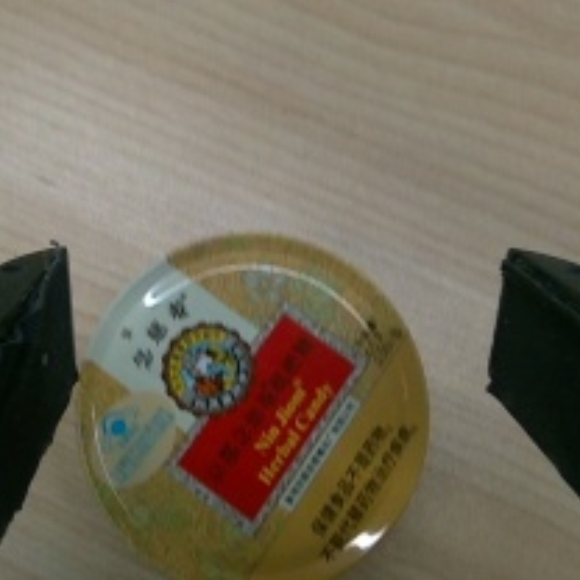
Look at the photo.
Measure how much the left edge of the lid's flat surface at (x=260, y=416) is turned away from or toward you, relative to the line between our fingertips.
4 deg toward me
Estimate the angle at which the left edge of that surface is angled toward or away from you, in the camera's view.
7 deg toward me
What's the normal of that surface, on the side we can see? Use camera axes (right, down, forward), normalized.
[0.18, -0.14, -0.97]
